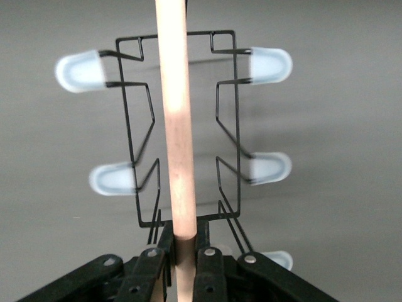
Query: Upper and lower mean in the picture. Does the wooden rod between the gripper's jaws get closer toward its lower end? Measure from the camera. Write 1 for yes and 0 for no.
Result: 0
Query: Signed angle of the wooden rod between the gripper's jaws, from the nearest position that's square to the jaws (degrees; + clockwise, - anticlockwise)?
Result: -1
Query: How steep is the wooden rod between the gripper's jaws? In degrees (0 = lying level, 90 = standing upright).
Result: 1°
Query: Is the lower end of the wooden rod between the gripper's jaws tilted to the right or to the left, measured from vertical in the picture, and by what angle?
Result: 3° to the right
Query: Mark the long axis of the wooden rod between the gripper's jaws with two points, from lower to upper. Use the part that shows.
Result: x=188, y=301 and x=170, y=0
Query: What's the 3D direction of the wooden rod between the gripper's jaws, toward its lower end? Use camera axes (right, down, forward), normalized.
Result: [0.04, 0.98, 0.20]
